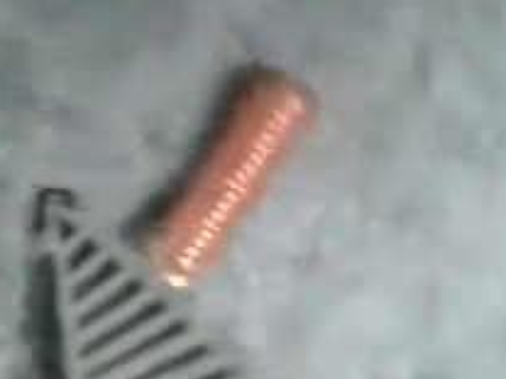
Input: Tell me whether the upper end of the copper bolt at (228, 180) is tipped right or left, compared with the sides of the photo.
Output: Right
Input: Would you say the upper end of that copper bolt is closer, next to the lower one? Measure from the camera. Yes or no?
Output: Yes
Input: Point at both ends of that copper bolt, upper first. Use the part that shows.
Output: (294, 79) and (163, 279)
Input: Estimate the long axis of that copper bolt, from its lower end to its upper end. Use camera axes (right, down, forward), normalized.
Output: [0.52, -0.80, -0.31]
